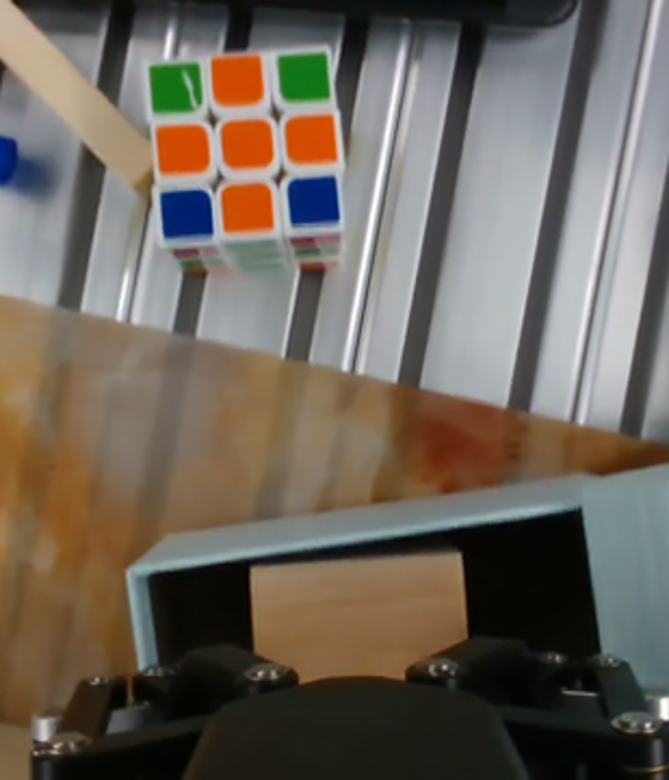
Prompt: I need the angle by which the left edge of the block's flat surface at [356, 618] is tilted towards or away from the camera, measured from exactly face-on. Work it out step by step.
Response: Normal (right, down, forward): x=0.01, y=0.00, z=-1.00
Result: towards by 2°

